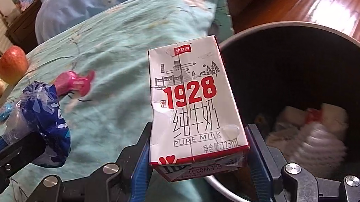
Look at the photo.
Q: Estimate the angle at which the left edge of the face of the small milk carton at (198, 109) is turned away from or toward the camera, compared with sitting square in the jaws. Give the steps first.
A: Normal (right, down, forward): [-0.27, -0.54, -0.80]
Line between the fingertips: [1.00, 0.01, -0.09]
Result: away from the camera by 12°
